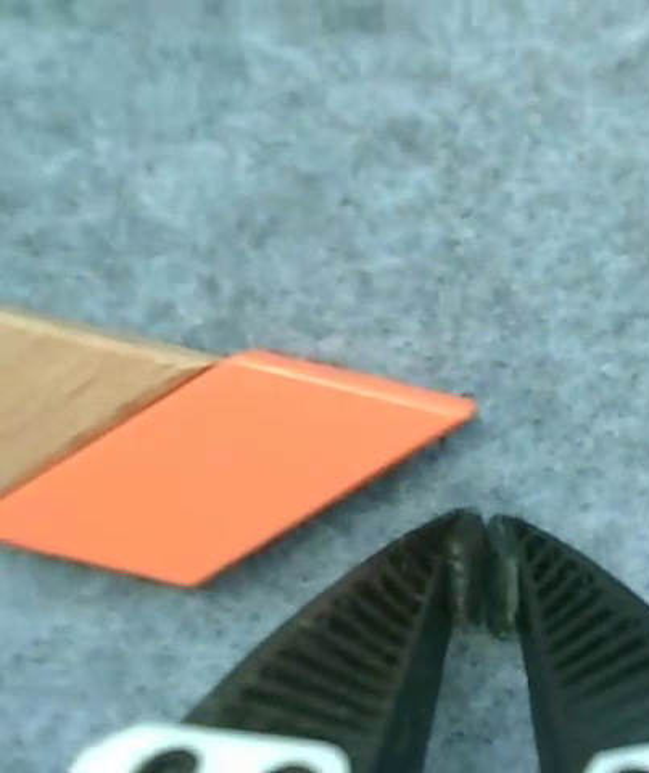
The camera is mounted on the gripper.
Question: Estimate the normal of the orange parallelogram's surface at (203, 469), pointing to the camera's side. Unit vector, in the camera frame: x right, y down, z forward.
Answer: (-0.23, 0.18, -0.96)

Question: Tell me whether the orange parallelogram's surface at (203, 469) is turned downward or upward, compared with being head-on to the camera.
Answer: Downward

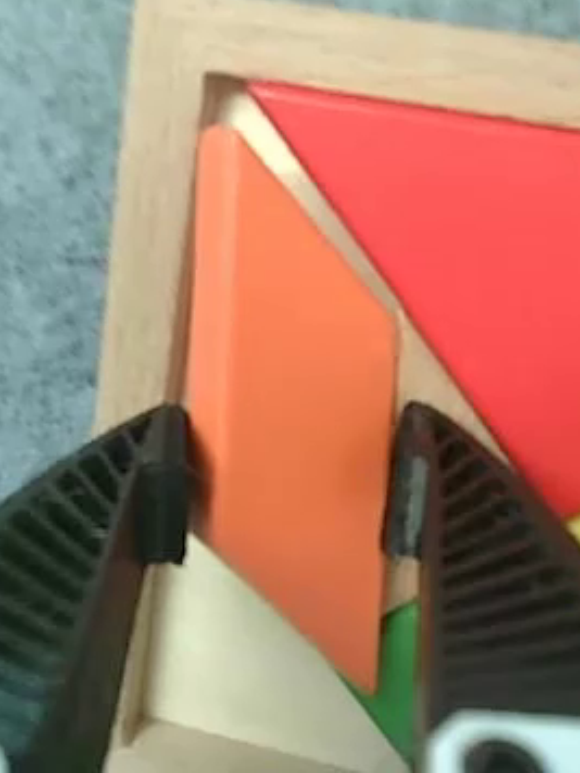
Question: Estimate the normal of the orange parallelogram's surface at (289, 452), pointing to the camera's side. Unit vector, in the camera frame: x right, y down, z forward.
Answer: (0.49, 0.20, -0.85)

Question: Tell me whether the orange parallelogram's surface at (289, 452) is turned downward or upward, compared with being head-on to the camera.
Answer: Downward

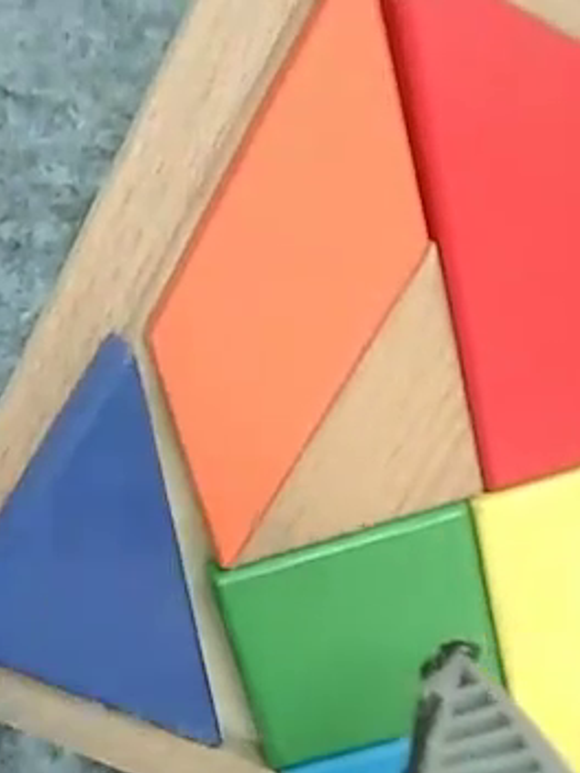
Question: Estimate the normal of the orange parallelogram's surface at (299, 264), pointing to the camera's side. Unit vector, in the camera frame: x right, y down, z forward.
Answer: (0.17, 0.24, -0.96)

